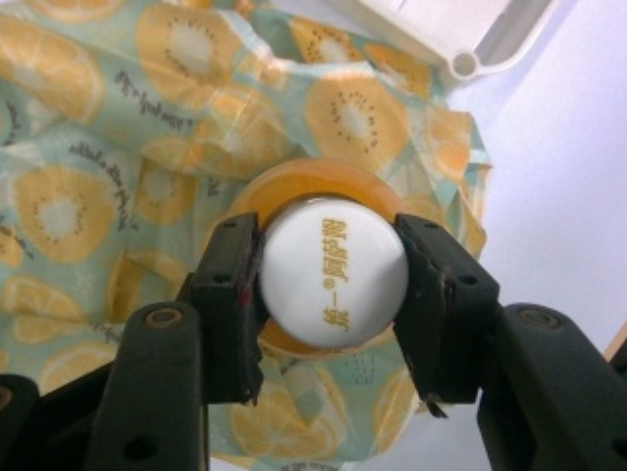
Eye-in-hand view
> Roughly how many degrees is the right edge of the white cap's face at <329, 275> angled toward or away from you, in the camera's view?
away by 5°
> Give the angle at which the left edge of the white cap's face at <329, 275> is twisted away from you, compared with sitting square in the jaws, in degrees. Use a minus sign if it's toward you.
1
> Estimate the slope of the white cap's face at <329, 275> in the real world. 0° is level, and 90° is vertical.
1°
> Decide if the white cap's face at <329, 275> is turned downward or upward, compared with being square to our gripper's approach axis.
up
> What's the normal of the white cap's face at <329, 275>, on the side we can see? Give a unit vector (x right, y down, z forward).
[0.04, 0.02, -1.00]
